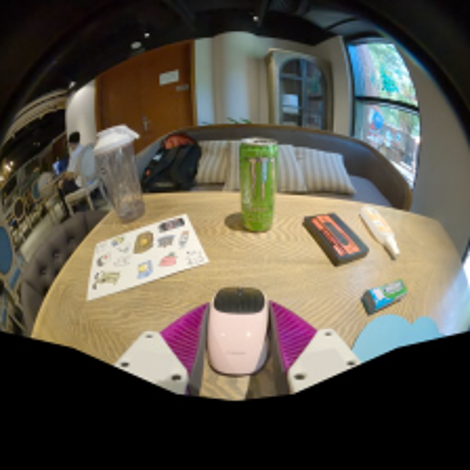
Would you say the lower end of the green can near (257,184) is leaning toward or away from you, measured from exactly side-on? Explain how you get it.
Ends: lower (257,229); upper (256,139)
Axis, upper to lower (right, down, forward): [0.07, 0.81, 0.59]
Result: away
